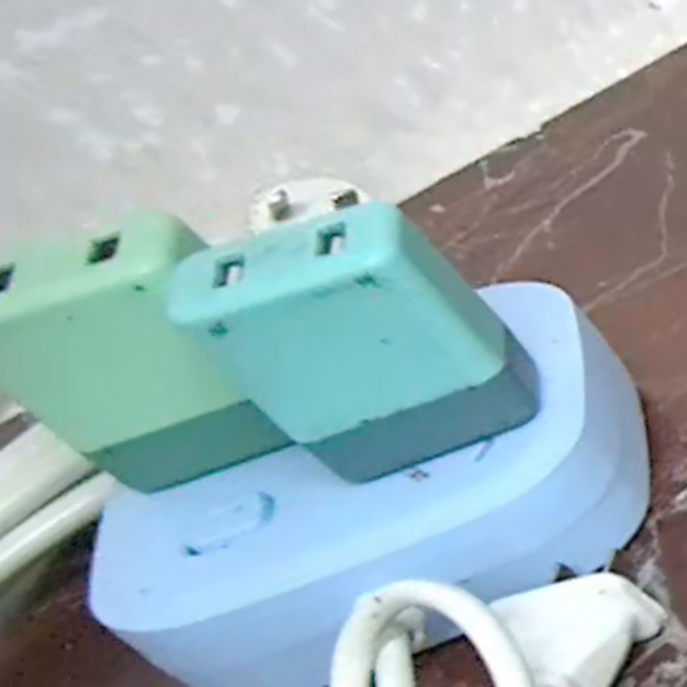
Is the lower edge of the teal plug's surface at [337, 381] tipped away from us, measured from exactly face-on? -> yes
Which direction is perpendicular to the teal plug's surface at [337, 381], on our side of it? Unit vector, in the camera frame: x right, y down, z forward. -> x=-0.07, y=0.52, z=-0.85
